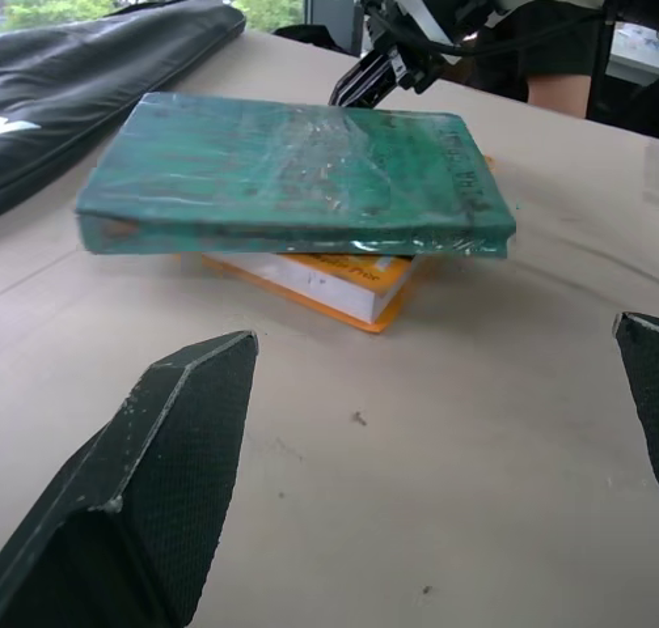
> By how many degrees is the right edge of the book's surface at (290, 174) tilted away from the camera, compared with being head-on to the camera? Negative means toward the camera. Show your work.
Normal (right, down, forward): (0.04, -0.73, -0.69)
Result: 1
